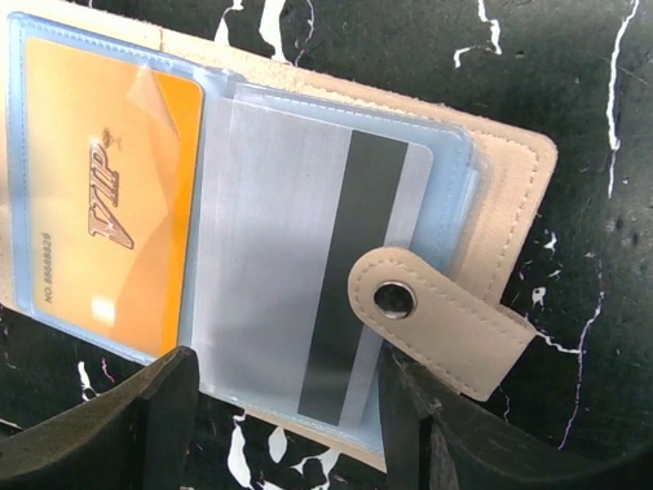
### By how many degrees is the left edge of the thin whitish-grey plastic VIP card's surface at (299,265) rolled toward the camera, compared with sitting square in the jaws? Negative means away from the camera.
-21

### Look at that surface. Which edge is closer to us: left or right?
The right edge.

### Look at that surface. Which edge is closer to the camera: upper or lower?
The upper edge.

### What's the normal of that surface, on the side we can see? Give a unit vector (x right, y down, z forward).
x=-0.33, y=0.32, z=-0.89

